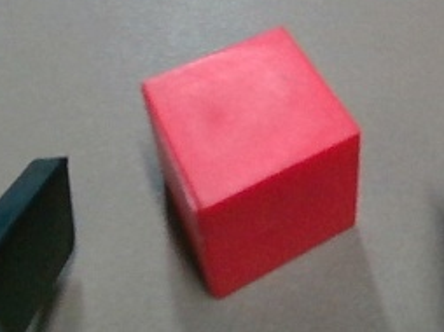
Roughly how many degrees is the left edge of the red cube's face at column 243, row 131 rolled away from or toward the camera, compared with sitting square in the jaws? 1 deg toward the camera
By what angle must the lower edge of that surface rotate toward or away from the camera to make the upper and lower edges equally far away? turn it 34 deg away from the camera
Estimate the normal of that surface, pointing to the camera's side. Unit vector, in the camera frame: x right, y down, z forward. x=-0.09, y=-0.52, z=-0.85
